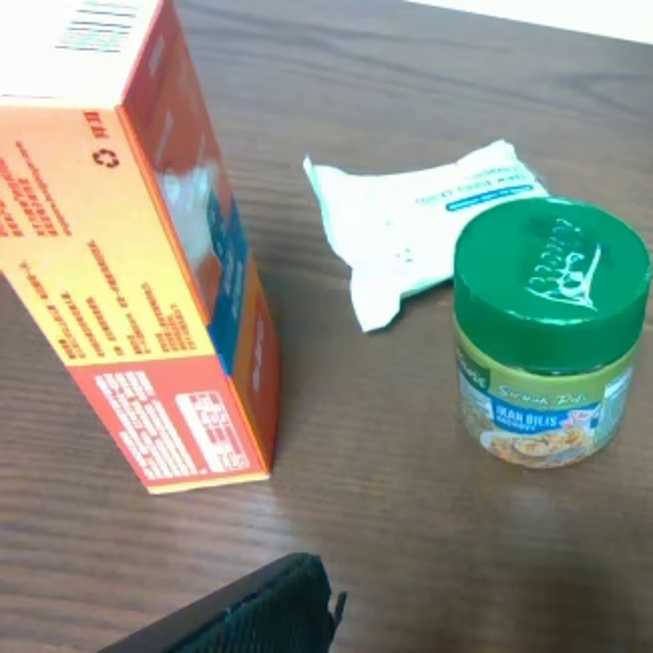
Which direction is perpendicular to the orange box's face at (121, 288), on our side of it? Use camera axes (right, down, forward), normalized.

x=-0.01, y=0.70, z=-0.71

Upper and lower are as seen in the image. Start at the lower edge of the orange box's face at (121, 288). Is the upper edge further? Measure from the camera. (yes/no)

No.

